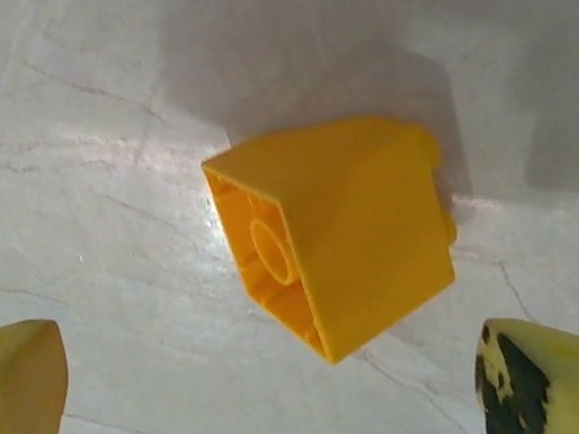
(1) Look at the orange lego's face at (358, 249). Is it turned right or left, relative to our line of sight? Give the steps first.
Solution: Normal (right, down, forward): (0.51, 0.21, -0.83)
Result: right
